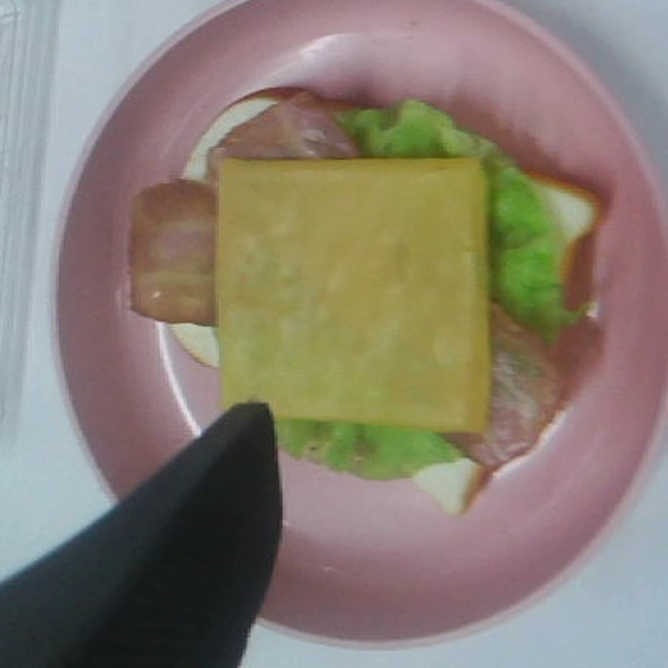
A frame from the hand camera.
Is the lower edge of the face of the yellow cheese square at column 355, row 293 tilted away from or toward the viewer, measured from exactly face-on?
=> away
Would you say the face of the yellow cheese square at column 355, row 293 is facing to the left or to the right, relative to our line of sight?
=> left
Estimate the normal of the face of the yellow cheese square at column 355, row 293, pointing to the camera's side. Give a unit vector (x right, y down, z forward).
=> x=-0.43, y=0.23, z=-0.88
